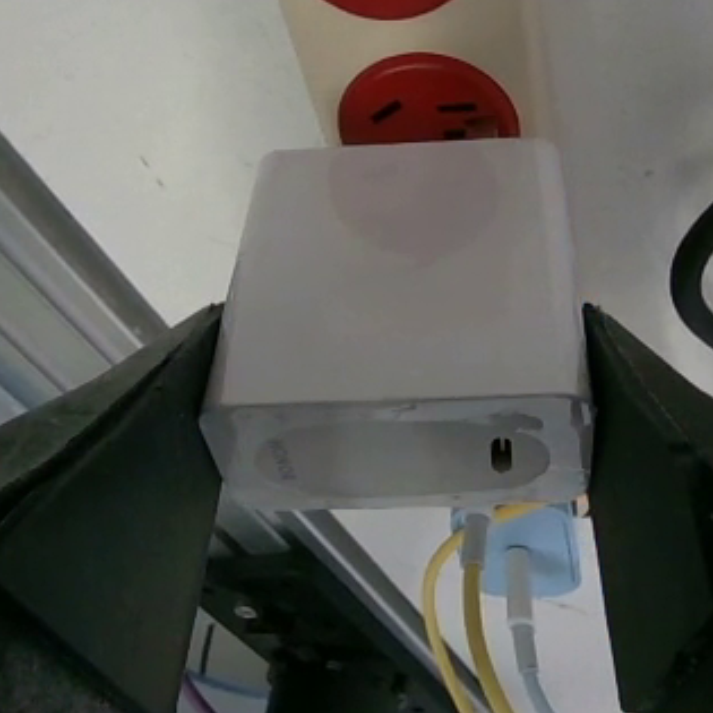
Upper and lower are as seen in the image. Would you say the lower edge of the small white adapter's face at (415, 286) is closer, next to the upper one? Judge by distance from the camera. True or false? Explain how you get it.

Normal (right, down, forward): x=-0.14, y=-0.61, z=-0.78
Result: true

